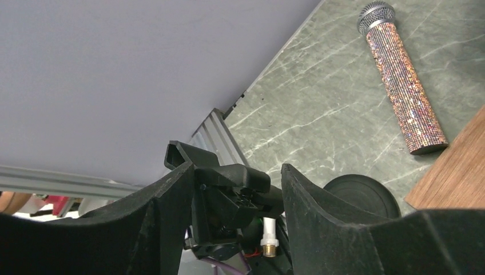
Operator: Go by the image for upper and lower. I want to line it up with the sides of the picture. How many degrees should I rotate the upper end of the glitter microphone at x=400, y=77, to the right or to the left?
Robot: turn it 25 degrees right
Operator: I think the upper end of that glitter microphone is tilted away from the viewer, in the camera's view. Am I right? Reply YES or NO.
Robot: YES
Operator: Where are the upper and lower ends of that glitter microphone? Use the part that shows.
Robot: x=367, y=5 and x=434, y=151
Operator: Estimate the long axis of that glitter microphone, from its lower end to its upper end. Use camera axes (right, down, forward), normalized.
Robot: x=-0.10, y=-0.91, z=0.41
